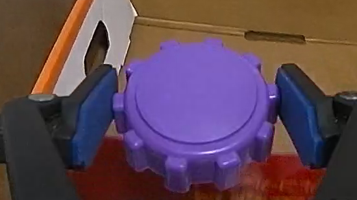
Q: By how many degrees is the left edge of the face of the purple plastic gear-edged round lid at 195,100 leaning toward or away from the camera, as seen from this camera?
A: away by 2 degrees
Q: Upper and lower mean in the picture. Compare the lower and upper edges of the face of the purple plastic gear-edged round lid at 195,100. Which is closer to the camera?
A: lower
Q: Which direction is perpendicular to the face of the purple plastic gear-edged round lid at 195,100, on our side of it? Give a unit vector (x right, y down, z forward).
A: x=-0.05, y=-0.61, z=-0.79
